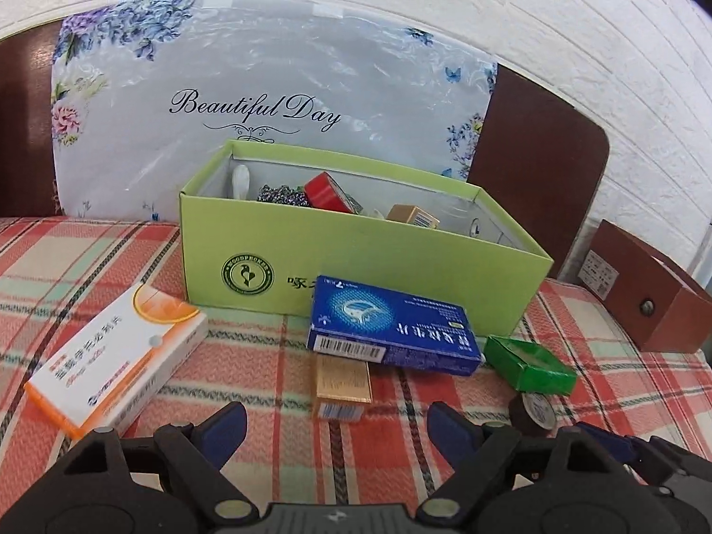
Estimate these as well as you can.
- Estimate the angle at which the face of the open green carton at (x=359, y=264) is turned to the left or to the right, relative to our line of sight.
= Right by 7 deg.
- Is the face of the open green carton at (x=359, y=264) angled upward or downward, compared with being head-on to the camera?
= Down.
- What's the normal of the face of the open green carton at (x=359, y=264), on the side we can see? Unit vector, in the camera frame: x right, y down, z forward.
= x=0.10, y=0.55, z=-0.83
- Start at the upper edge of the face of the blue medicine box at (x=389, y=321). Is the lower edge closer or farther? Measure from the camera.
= Closer.
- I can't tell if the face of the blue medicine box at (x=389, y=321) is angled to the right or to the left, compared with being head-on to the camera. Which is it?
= Right.
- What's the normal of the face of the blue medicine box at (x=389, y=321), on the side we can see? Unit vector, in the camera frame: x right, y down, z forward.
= x=0.25, y=-0.83, z=-0.50
